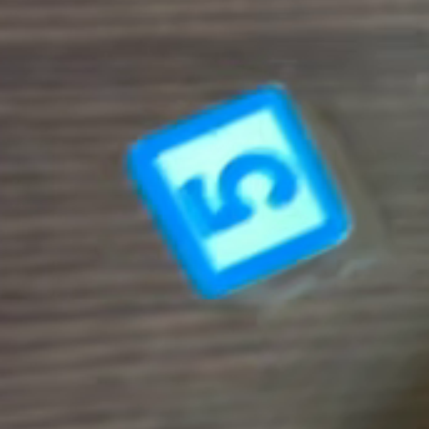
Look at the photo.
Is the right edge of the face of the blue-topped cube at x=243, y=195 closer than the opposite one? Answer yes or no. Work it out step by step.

Normal (right, down, forward): [-0.41, -0.13, -0.90]
Result: yes

